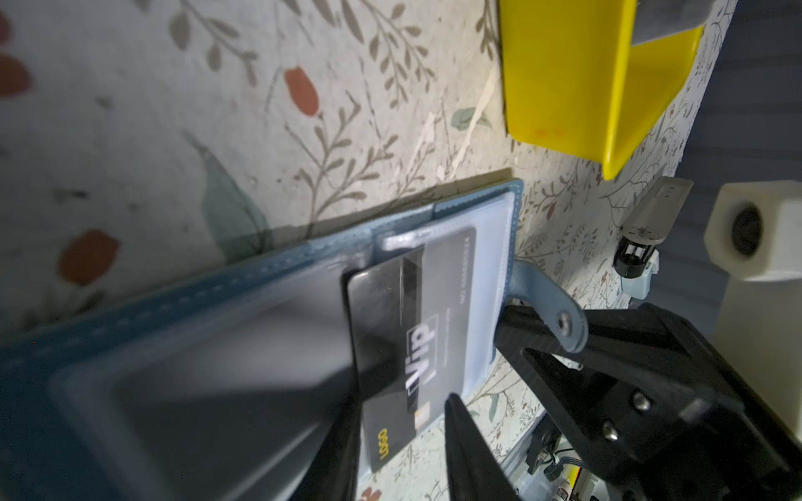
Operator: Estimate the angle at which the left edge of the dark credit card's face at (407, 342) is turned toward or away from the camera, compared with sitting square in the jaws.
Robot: 40° toward.
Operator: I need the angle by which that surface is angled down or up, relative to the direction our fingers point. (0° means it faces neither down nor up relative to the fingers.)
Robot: 5° up.
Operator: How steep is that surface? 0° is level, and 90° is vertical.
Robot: 1°.
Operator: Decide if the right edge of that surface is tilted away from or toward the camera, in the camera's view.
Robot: Away.
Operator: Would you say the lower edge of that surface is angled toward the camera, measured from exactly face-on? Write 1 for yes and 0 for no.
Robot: 0
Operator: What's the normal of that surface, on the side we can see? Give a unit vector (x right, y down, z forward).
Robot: (0.65, 0.28, -0.71)
